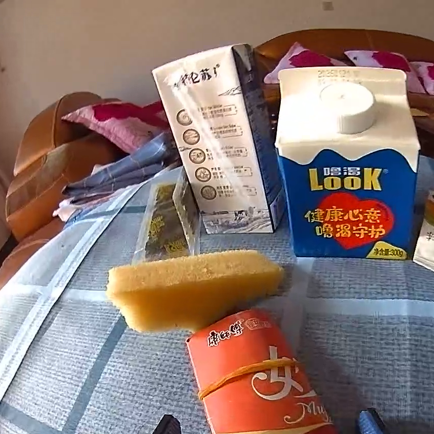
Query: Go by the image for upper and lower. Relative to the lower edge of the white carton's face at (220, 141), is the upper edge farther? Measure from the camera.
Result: no
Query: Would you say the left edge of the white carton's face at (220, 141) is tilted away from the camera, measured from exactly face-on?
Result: yes
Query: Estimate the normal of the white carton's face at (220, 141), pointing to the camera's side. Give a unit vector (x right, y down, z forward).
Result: x=-0.36, y=0.52, z=-0.78
